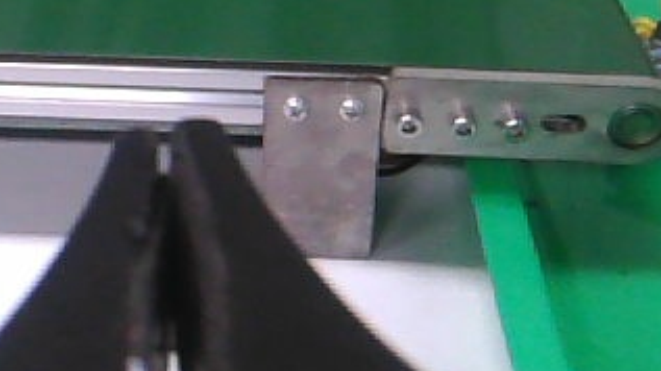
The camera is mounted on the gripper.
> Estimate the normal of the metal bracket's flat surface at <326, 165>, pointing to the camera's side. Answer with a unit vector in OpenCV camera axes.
x=0.00, y=0.69, z=-0.73
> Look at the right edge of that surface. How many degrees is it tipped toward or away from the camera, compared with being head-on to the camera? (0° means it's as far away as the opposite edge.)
0 deg
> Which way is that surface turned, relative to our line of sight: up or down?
Down
